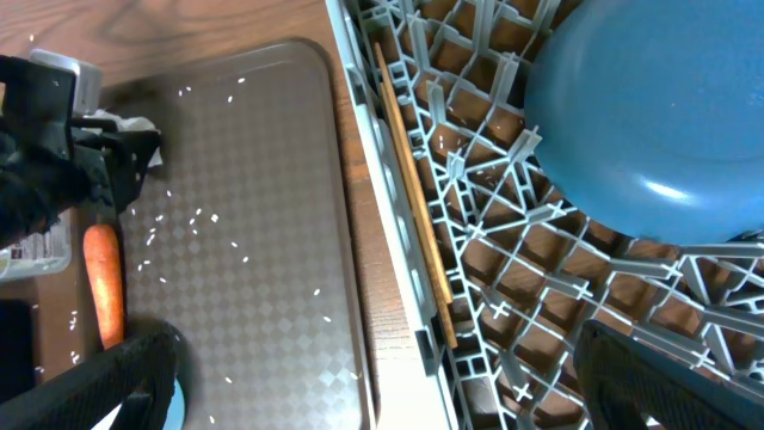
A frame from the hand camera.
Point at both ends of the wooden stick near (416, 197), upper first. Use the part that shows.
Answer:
(374, 45) and (457, 347)
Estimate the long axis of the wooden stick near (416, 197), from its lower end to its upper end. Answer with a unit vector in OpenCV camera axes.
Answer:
x=-0.25, y=-0.96, z=0.13
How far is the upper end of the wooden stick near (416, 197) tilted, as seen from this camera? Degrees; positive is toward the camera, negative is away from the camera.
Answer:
-10
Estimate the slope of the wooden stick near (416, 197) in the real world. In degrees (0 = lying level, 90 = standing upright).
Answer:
0 degrees
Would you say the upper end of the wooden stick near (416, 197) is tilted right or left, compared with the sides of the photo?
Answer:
Left
